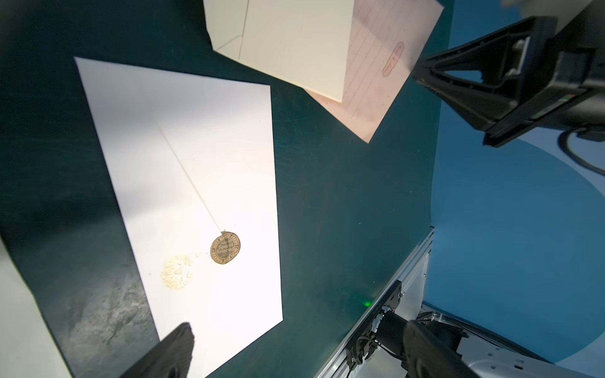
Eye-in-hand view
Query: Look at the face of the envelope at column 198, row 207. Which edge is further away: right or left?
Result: The right edge
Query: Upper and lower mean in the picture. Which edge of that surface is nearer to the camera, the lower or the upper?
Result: The upper edge
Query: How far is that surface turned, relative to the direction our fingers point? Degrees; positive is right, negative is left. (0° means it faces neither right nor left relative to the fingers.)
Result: 42
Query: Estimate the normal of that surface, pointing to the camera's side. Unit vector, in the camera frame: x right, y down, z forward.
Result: (0.68, 0.19, -0.71)
